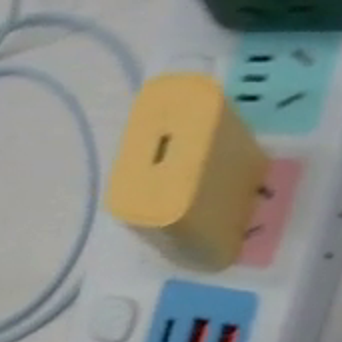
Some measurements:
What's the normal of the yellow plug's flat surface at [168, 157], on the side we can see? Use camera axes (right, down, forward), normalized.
x=-0.42, y=-0.40, z=-0.81
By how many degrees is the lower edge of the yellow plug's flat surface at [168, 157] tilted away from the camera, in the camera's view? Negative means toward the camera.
-27
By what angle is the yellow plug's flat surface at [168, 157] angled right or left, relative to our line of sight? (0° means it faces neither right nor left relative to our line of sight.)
left by 28°
